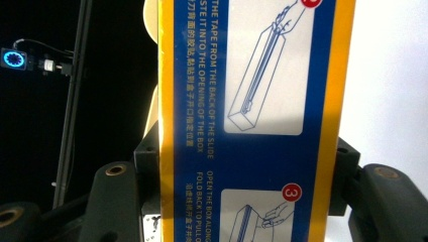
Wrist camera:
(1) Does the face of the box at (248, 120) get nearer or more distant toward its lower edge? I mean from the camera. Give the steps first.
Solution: Normal (right, down, forward): (-0.02, 0.18, -0.98)
Result: More distant
